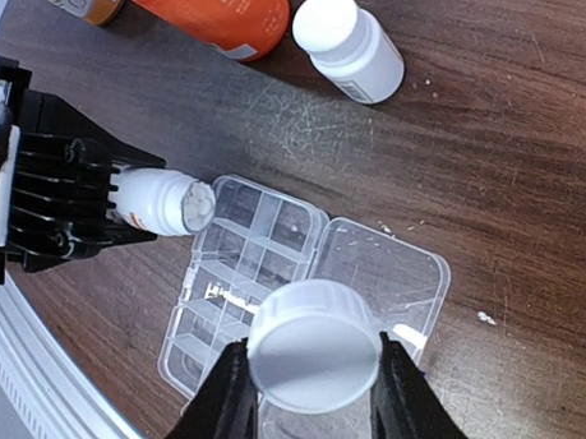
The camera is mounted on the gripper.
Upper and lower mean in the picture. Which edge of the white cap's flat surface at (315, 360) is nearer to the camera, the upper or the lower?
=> upper
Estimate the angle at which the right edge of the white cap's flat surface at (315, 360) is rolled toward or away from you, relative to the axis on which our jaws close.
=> 1° away
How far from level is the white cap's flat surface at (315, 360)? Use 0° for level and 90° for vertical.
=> 35°
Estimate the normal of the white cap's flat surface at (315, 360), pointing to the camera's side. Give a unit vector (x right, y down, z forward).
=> [-0.02, 0.28, -0.96]
